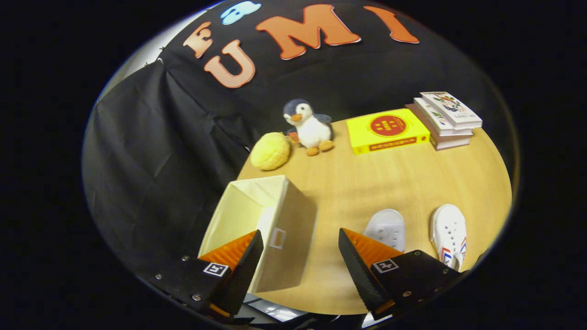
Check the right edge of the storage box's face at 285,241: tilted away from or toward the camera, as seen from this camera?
Away from the camera
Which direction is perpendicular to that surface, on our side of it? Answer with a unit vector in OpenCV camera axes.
(0.85, -0.16, -0.51)
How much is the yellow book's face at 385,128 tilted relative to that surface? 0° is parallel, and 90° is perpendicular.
90°
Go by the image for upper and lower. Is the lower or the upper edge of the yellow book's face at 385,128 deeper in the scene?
The upper edge
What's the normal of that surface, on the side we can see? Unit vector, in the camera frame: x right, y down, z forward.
(-0.48, -0.62, -0.62)
